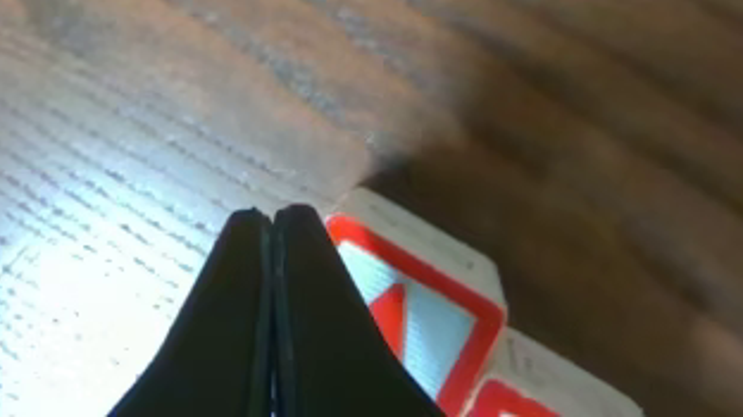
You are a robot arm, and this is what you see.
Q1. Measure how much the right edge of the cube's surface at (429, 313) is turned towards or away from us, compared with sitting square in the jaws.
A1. 6 degrees towards us

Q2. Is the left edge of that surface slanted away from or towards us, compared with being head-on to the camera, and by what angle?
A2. 5 degrees towards us

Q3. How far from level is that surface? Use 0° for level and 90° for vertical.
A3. 18 degrees

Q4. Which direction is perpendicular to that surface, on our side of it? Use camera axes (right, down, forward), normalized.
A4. (0.02, -0.13, -0.99)

